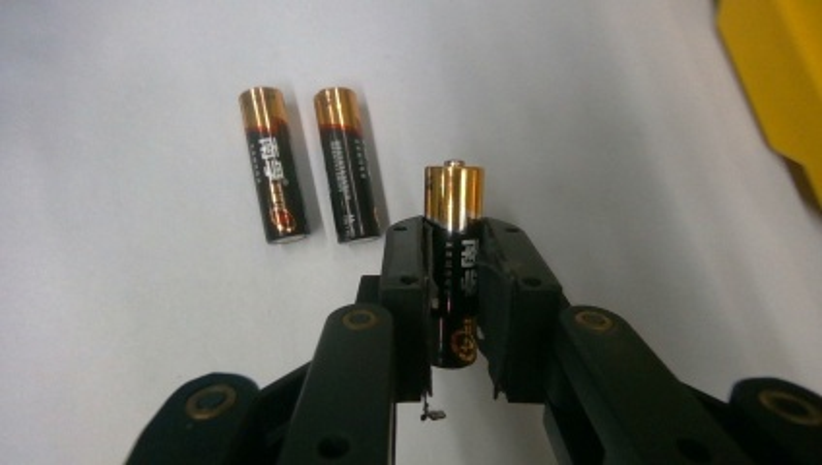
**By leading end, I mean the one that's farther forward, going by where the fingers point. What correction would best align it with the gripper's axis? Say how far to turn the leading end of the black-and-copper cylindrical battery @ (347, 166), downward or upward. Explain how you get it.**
Ends: upper (335, 88); lower (358, 240)
Axis, lower to upper (right, down, forward): [-0.15, -0.99, 0.04]
Fingers: [-0.01, -0.31, 0.95]
Result: Turn it down by 70 deg

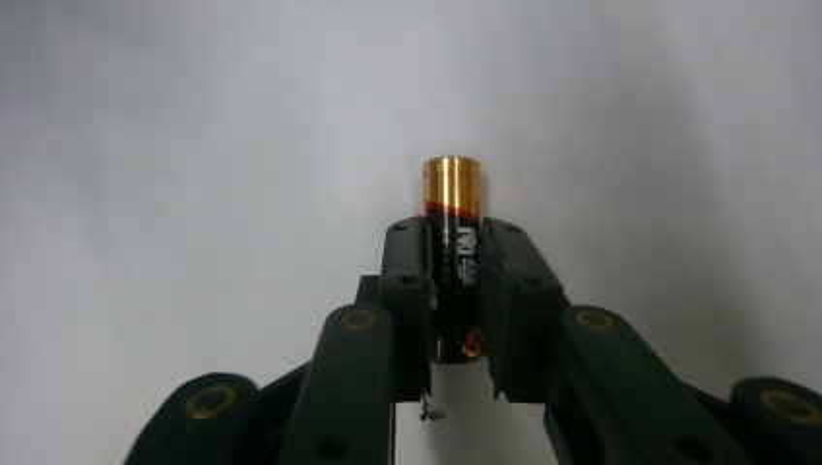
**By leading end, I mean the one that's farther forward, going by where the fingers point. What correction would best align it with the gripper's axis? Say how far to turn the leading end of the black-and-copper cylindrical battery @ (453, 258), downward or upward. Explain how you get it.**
Ends: upper (453, 157); lower (453, 361)
Axis, lower to upper (right, down, forward): [0.00, -1.00, 0.04]
Fingers: [-0.01, -0.31, 0.95]
Result: Turn it down by 70 deg

